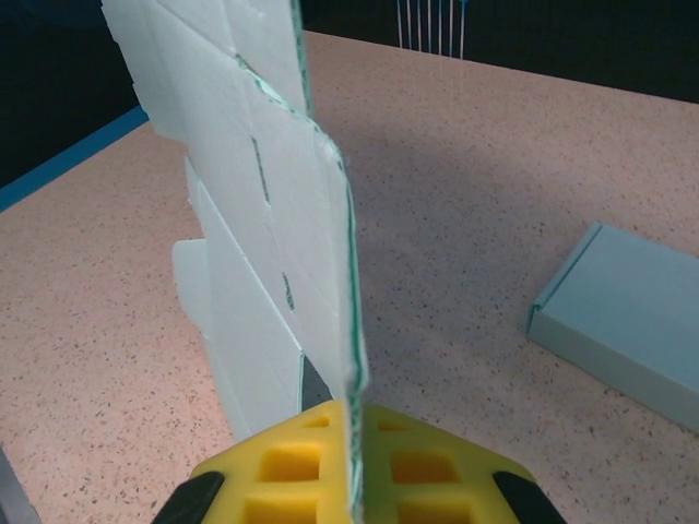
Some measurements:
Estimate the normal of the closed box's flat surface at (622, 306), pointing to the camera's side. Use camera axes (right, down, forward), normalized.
x=-0.19, y=-0.64, z=-0.75

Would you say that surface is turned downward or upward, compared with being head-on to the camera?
up

